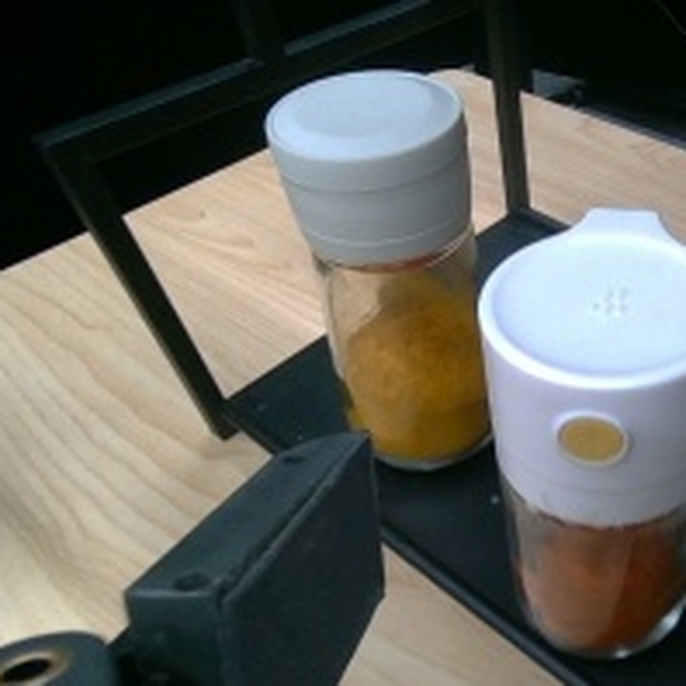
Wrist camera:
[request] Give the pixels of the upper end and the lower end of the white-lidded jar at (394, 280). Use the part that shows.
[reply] (354, 72) and (430, 468)
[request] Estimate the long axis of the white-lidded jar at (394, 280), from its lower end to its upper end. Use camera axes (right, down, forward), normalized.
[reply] x=-0.19, y=-0.76, z=-0.62
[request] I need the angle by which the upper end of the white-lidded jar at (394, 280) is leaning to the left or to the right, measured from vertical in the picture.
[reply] to the left by 11 degrees
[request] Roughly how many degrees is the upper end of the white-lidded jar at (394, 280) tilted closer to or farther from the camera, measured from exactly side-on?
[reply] closer to the camera by 37 degrees
